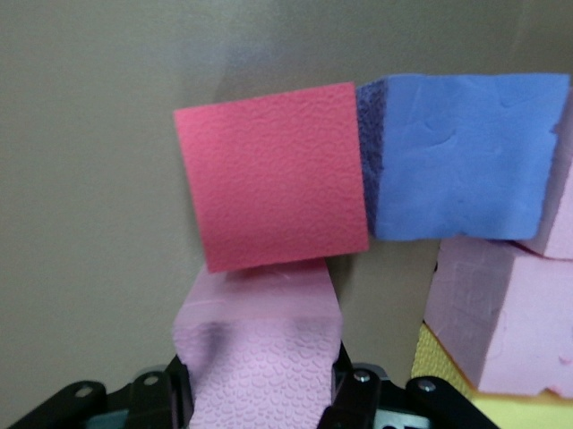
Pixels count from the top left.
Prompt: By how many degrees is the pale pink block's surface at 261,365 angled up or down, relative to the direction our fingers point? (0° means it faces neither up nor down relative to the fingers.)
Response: 4° down.

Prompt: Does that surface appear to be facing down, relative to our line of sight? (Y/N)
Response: Y

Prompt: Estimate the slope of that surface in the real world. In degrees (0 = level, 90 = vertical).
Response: 5°.

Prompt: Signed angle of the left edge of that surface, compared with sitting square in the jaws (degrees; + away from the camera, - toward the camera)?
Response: 0

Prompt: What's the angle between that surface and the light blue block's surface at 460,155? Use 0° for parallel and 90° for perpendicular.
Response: 4°.

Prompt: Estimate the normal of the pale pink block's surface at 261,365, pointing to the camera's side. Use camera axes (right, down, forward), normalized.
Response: x=0.00, y=0.18, z=-0.98

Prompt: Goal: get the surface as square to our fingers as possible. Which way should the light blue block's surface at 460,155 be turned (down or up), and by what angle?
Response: Turn it 8° up.

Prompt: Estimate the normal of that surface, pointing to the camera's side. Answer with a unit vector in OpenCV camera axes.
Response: x=-0.01, y=0.25, z=-0.97

